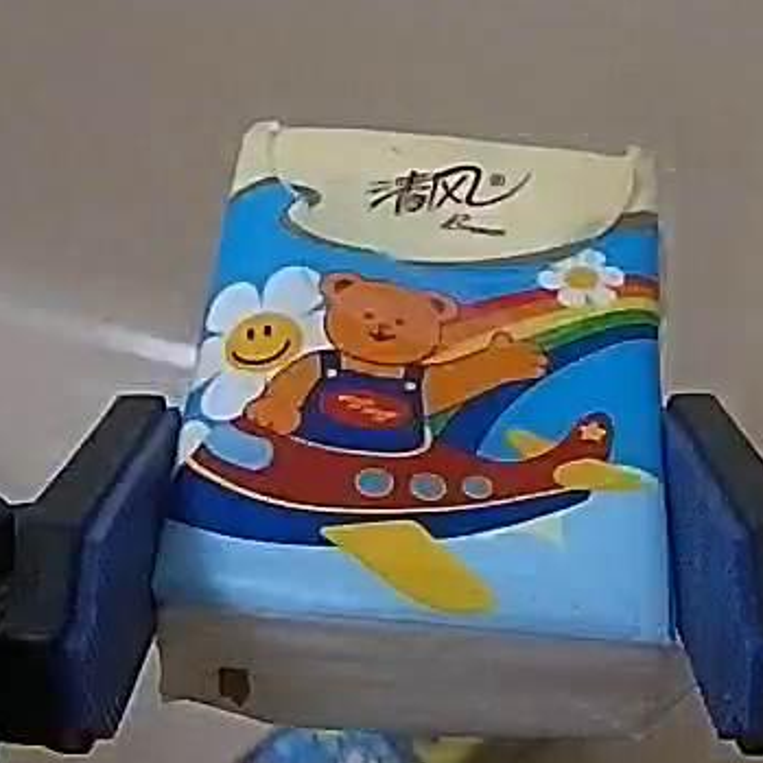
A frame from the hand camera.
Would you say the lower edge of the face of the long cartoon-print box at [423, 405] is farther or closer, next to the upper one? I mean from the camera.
closer
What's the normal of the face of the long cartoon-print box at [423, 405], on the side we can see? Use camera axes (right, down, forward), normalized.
[-0.01, -0.62, -0.78]
